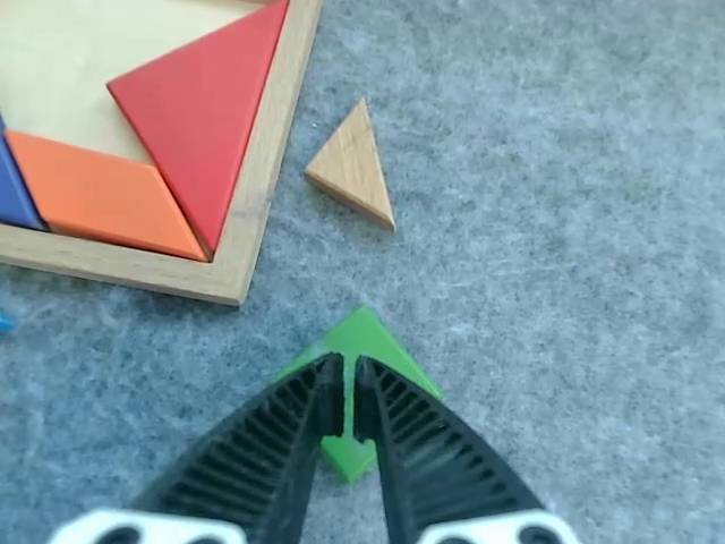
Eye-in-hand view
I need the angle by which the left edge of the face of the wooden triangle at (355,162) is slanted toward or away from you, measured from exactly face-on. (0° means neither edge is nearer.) 0°
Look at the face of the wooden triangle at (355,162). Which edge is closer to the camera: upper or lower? the lower edge
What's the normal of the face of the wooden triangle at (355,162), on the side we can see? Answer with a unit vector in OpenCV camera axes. (0.01, -0.29, -0.96)
